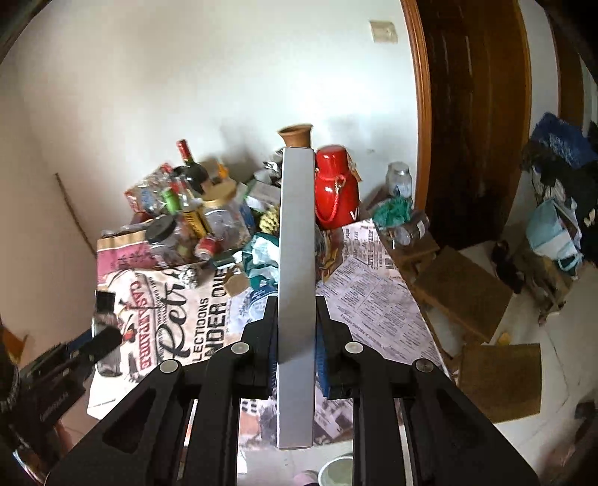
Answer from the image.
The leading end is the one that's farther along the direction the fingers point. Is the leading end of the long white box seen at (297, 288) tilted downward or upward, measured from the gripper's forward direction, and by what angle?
60 deg up
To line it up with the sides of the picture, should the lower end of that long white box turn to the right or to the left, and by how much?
Turn it 1 deg right
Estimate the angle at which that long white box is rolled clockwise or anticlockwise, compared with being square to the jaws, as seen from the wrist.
1 deg clockwise
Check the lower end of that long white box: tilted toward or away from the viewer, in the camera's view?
Toward
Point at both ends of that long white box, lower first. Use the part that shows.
(293, 449) and (299, 124)
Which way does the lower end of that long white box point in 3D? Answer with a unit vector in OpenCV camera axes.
x=-0.01, y=0.96, z=-0.28
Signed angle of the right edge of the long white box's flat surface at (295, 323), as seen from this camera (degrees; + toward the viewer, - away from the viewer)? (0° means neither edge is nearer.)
-4
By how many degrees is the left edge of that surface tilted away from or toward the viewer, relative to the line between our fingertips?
3 deg toward
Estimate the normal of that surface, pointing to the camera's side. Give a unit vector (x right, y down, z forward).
x=0.08, y=-0.25, z=-0.96
